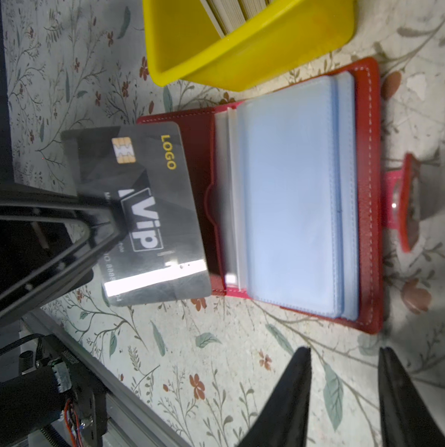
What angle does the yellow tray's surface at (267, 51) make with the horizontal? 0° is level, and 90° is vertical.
76°
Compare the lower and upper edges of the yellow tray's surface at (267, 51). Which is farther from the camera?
lower
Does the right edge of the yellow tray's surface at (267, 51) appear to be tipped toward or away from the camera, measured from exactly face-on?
away
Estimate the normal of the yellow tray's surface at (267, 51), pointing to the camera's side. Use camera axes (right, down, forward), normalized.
(0.29, 0.95, 0.13)
